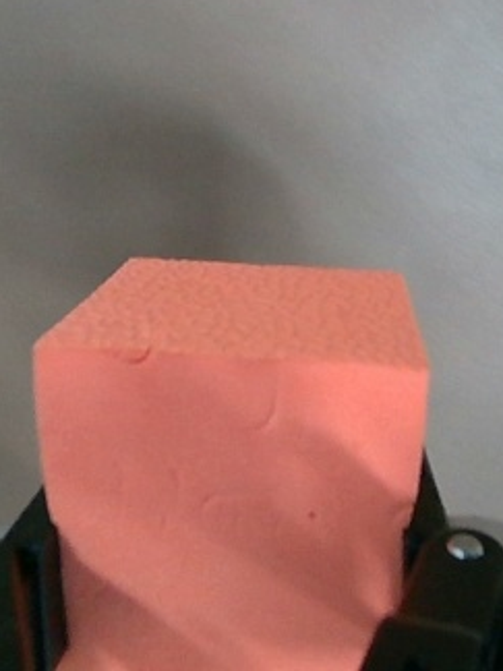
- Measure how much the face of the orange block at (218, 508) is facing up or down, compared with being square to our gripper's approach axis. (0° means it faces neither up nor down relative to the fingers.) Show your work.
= Normal (right, down, forward): (-0.10, 0.35, -0.93)
Fingers: (0.05, -0.31, 0.95)
Result: 3° down
